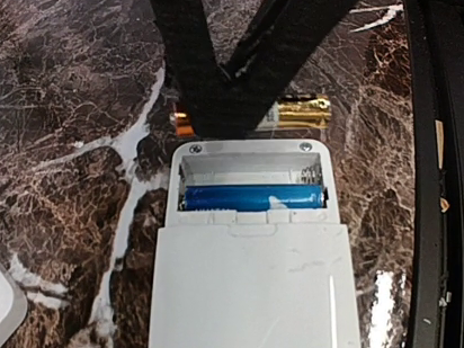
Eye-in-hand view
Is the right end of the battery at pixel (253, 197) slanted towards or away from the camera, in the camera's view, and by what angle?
3° towards
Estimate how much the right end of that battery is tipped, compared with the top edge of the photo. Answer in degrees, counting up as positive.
1
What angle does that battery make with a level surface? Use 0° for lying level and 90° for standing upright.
2°
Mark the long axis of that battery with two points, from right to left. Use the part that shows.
(323, 197) and (182, 199)
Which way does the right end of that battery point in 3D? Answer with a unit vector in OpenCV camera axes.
x=1.00, y=-0.02, z=-0.10
